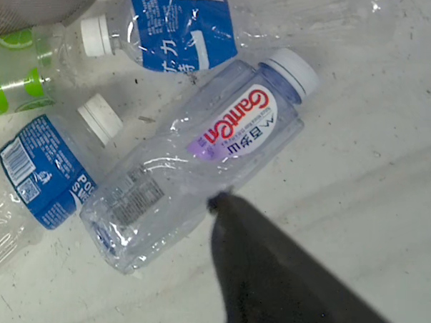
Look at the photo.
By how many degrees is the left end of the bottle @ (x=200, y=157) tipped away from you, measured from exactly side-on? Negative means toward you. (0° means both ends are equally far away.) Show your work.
Ends: left (x=97, y=247); right (x=306, y=62)
Axis, right to left (right, down, forward): [-0.75, 0.66, -0.01]
Result: 1
